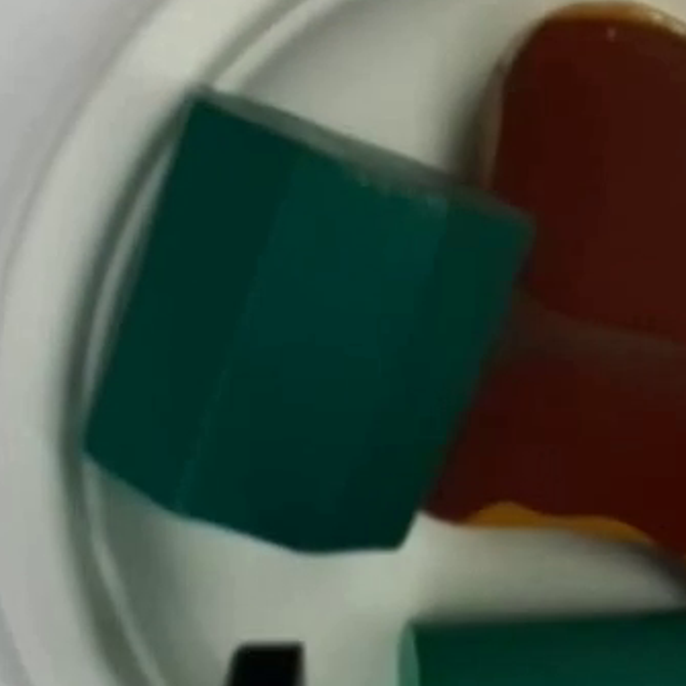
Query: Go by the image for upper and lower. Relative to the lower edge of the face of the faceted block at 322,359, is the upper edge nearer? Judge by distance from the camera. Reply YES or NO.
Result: YES
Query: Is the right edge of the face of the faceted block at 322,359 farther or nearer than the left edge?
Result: farther
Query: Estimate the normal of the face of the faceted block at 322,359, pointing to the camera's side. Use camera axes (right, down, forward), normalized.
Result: (0.24, 0.32, -0.92)
